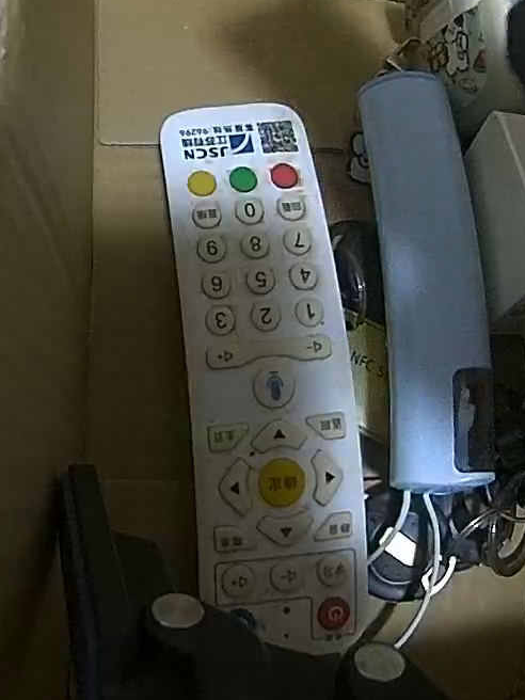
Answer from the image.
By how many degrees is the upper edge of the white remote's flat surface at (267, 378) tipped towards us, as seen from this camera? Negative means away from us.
-9
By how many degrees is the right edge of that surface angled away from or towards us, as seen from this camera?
4 degrees away from us
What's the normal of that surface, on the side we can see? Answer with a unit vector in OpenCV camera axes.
x=0.06, y=-0.19, z=-0.98
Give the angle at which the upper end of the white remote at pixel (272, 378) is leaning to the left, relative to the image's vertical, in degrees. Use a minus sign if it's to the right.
5
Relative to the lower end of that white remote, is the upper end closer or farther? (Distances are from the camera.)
farther
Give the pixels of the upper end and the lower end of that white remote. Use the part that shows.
(231, 102) and (282, 656)
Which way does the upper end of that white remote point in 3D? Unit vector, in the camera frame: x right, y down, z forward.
x=-0.11, y=-0.98, z=0.19
